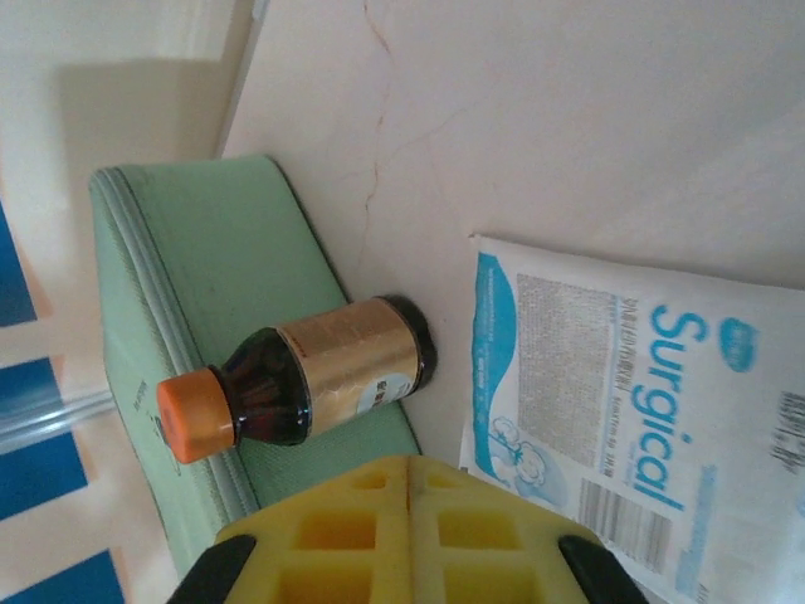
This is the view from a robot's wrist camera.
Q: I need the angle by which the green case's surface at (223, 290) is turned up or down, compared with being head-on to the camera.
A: 27° up
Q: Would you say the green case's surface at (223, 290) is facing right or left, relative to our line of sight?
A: Right
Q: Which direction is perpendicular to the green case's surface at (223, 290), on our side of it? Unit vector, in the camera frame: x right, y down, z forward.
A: [0.43, -0.44, -0.79]
